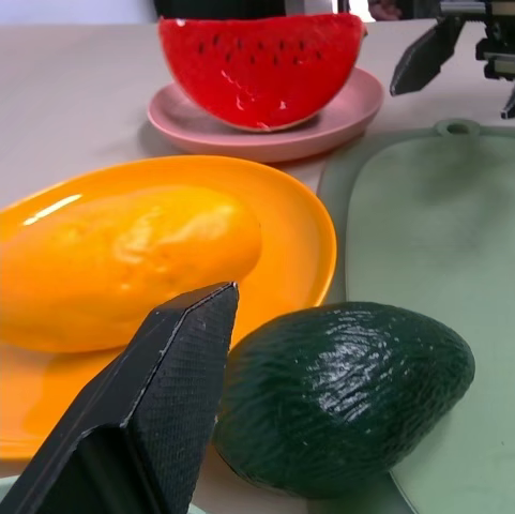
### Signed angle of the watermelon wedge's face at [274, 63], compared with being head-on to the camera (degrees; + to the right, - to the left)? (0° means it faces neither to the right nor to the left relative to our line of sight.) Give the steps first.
Normal (right, down, forward): (-0.20, 0.28, -0.94)
Result: -9

